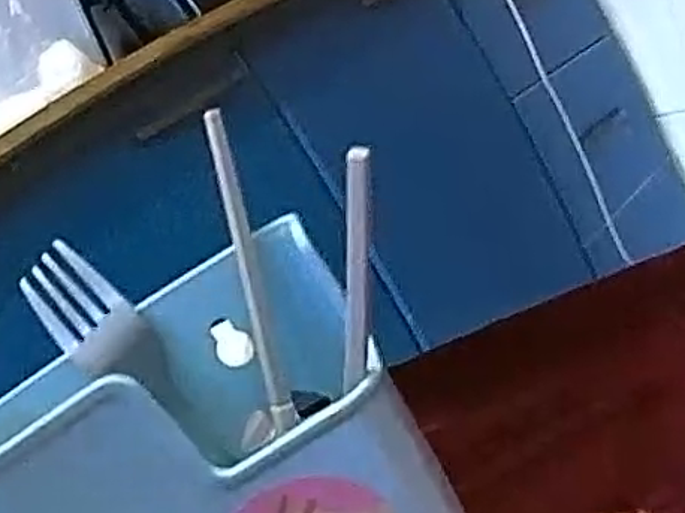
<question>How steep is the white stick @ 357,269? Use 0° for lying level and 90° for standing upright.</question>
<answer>54°</answer>
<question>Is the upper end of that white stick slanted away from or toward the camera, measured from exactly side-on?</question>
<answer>toward</answer>
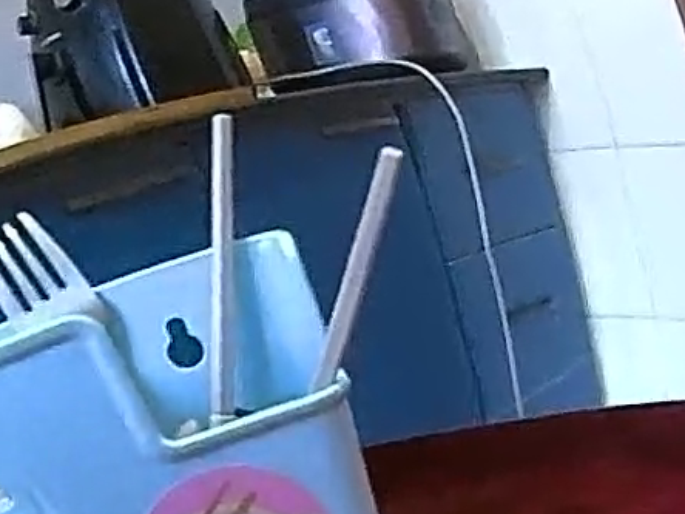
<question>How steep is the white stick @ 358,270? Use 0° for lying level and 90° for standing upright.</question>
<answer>54°</answer>
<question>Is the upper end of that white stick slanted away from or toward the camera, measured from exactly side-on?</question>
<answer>toward</answer>
